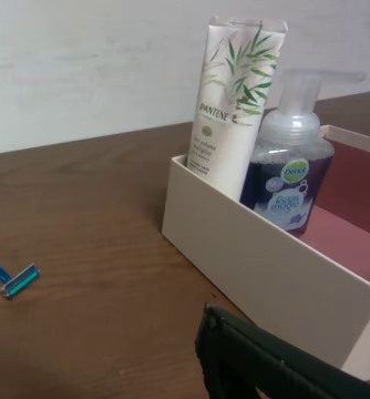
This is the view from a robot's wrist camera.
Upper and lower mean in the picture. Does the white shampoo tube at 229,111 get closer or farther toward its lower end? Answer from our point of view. farther
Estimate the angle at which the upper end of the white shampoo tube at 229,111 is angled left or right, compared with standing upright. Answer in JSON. {"direction": "none", "degrees": 0}
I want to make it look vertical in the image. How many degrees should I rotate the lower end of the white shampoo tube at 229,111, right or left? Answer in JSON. {"turn": "right", "degrees": 12}
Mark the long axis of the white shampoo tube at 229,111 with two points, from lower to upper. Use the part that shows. 211,196 and 249,15
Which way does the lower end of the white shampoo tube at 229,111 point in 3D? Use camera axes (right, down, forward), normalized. x=-0.14, y=0.89, z=0.43
